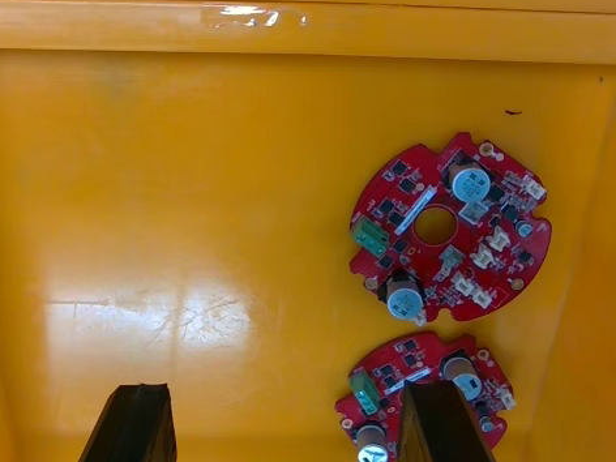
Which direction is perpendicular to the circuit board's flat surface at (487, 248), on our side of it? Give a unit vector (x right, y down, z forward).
[-0.07, 0.39, -0.92]

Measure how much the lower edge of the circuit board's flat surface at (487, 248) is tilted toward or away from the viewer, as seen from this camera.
25° away from the viewer

